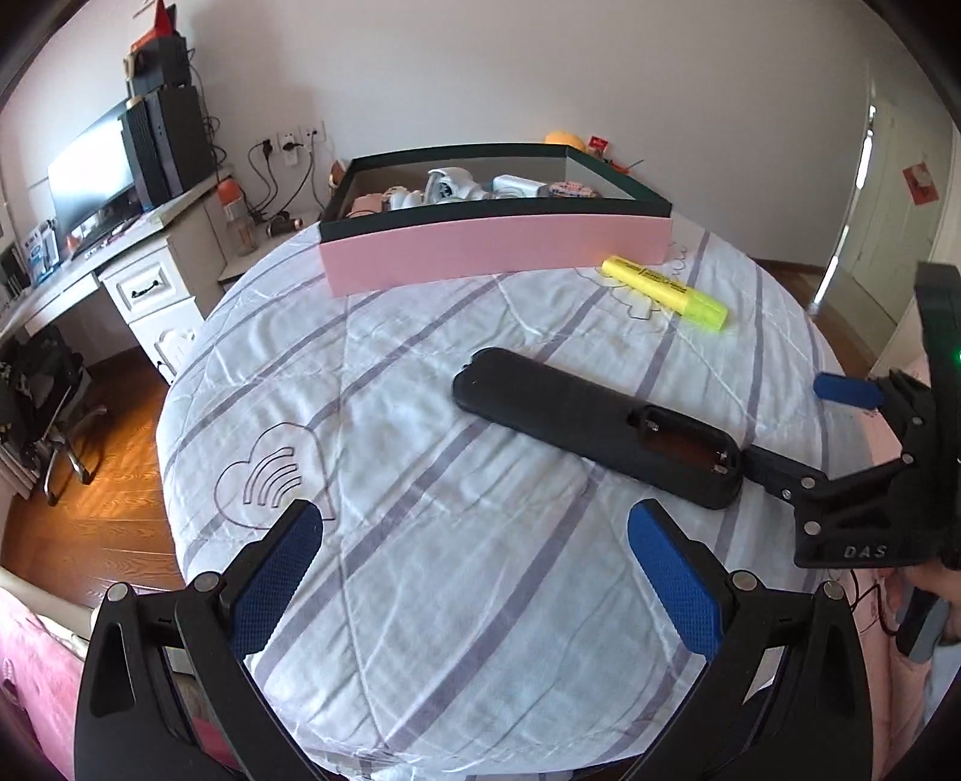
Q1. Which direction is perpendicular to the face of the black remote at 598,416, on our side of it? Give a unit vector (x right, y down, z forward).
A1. x=-0.04, y=-0.68, z=-0.73

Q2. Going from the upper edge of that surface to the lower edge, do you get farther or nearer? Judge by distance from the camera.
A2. nearer

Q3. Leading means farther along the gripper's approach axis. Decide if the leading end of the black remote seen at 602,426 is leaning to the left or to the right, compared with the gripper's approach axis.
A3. left

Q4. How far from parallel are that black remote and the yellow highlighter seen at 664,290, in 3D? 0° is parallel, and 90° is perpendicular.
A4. 16 degrees

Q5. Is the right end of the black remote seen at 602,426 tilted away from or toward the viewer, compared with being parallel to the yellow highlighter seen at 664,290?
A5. away

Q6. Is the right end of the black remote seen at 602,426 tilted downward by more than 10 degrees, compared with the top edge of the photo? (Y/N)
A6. Y

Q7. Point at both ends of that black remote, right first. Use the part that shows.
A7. 742,486 and 458,367

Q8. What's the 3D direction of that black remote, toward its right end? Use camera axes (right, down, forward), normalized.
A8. x=0.86, y=0.36, z=-0.37

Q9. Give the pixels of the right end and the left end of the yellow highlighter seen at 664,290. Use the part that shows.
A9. 723,322 and 603,261

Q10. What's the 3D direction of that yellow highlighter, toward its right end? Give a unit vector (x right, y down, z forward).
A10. x=0.69, y=0.52, z=-0.51

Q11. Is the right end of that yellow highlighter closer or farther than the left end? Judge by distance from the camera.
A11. closer

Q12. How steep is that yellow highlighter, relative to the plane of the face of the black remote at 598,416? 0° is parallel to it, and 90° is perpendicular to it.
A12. 0 degrees

